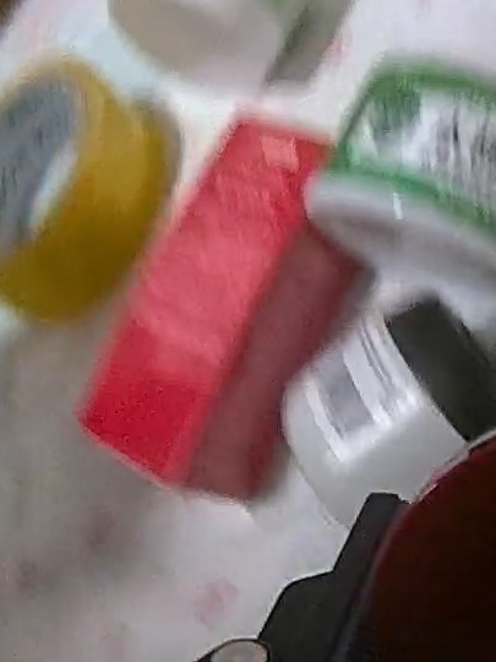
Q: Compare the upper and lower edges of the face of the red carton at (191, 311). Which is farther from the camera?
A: Upper.
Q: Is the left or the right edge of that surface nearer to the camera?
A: Right.
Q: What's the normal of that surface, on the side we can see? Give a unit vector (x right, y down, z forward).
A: [-0.45, -0.33, -0.83]
